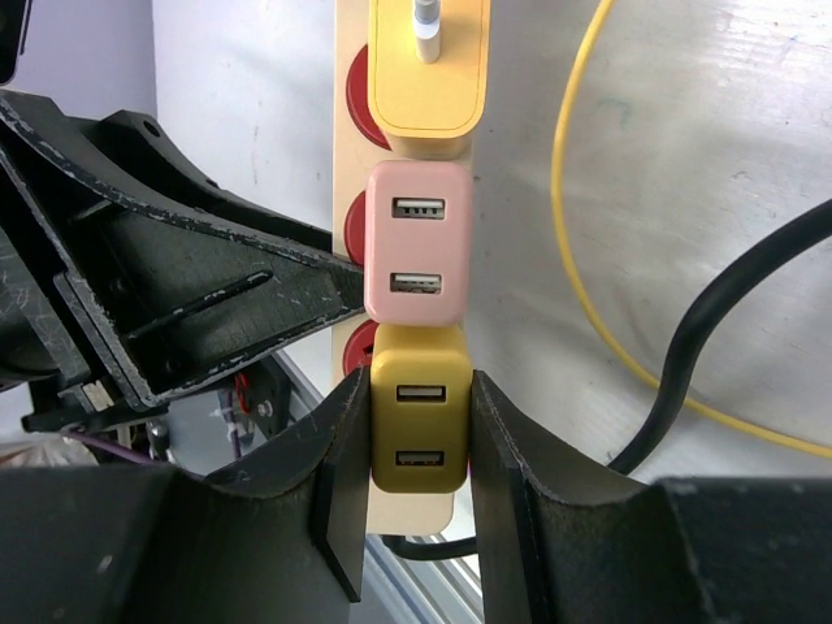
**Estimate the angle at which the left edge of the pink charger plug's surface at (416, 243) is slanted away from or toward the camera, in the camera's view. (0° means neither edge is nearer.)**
away by 2°

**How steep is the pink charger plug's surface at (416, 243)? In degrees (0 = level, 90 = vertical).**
48°

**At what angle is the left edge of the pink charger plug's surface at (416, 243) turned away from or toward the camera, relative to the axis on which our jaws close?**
away by 1°

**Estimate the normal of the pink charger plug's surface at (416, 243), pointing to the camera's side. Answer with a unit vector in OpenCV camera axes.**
(-0.04, 0.16, -0.99)

